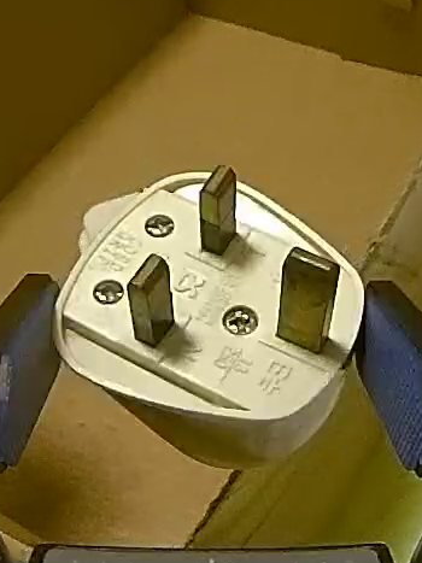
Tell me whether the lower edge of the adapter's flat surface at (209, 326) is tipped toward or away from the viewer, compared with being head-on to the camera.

toward

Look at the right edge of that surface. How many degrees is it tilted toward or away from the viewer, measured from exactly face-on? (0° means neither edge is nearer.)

4 degrees toward

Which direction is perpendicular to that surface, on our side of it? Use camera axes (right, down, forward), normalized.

x=-0.07, y=-0.53, z=-0.84

